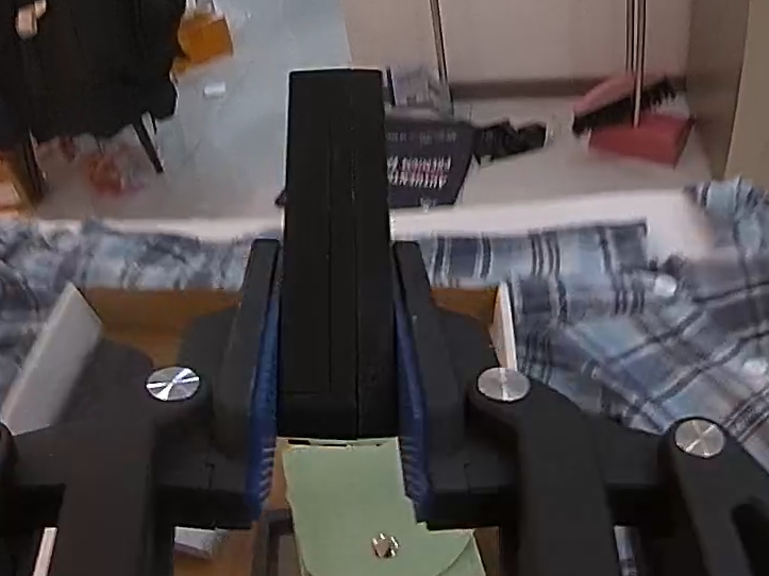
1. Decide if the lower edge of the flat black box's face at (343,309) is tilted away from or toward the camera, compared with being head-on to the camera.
Toward the camera
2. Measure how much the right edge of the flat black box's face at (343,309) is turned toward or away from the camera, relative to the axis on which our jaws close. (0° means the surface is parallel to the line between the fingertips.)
4° toward the camera
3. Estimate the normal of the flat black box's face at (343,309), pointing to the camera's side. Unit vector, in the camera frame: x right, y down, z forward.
x=0.01, y=-0.45, z=-0.89
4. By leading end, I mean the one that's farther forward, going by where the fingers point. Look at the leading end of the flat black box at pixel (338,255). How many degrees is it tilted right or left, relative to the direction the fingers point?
1° left
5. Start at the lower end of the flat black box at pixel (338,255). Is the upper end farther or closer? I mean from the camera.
Farther
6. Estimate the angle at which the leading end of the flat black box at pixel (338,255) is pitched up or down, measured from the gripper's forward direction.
32° up
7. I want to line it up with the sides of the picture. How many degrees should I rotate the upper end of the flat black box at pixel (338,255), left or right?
Turn it 1° right
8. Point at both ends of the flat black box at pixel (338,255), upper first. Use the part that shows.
(333,68) and (342,440)
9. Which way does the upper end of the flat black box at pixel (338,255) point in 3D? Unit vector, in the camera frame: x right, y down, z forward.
x=-0.06, y=-0.90, z=0.43
